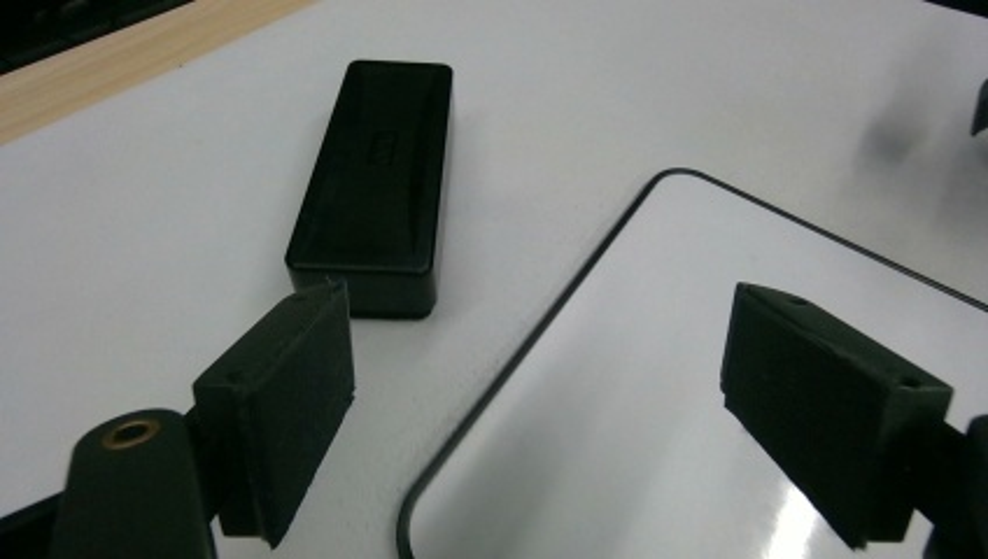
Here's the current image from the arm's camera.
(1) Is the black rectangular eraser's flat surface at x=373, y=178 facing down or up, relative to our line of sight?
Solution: up
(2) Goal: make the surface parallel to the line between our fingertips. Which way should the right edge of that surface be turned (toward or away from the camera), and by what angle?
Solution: turn it 3 degrees toward the camera
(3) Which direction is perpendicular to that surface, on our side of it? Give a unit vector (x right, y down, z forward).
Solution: [0.04, -0.57, -0.82]
